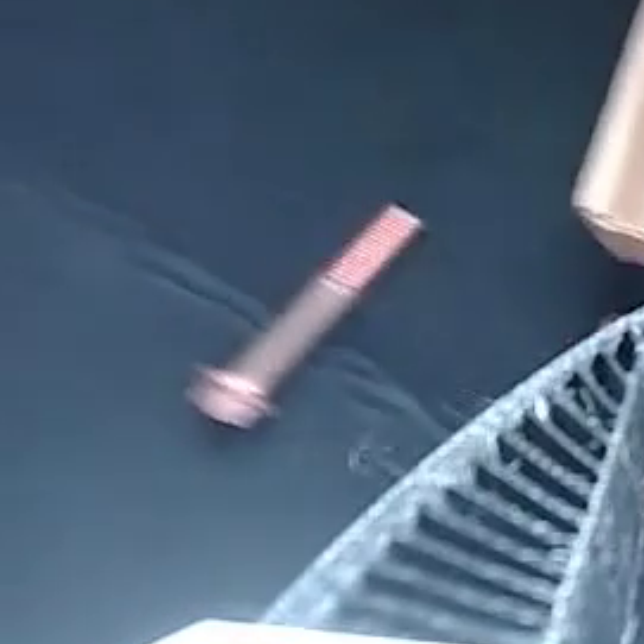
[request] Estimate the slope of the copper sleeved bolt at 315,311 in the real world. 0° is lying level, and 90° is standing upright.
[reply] 8°
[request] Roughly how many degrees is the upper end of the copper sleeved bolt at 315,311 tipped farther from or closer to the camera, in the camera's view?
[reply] farther by 4°
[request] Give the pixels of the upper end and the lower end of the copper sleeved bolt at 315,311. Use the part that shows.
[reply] 410,211 and 212,420
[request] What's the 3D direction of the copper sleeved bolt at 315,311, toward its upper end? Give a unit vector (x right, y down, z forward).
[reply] (0.66, -0.75, 0.06)
